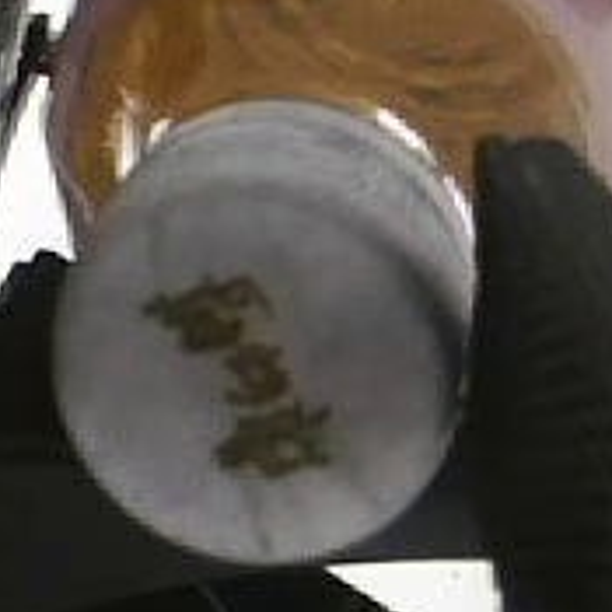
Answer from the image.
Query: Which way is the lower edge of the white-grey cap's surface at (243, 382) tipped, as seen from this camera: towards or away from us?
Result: Away.
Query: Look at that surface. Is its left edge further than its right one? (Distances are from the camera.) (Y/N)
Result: Y
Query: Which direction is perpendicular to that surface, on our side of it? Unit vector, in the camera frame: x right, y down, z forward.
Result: (-0.14, 0.33, -0.93)
